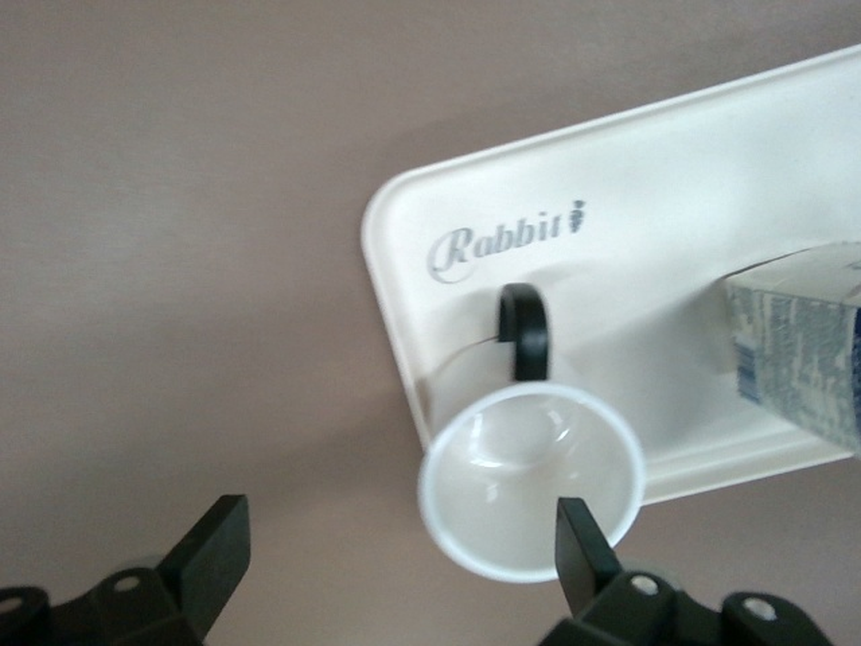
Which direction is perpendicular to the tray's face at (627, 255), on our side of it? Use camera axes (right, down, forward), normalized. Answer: [-0.01, 0.26, -0.97]
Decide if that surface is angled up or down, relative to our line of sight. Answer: down
